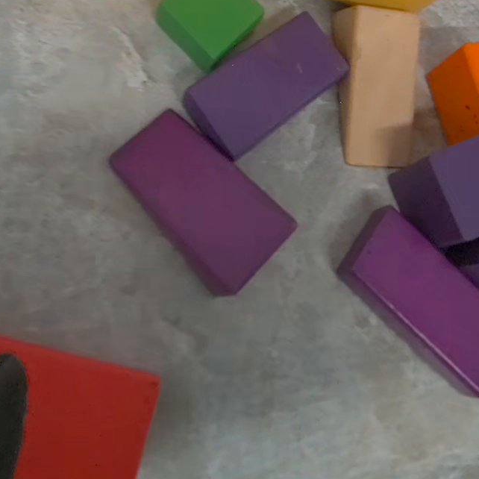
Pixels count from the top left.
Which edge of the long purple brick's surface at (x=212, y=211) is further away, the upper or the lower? The upper edge.
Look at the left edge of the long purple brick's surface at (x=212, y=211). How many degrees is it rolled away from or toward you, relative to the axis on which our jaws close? 2° away from me.
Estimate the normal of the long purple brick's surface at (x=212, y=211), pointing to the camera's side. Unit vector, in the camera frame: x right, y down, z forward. [-0.10, -0.25, -0.96]
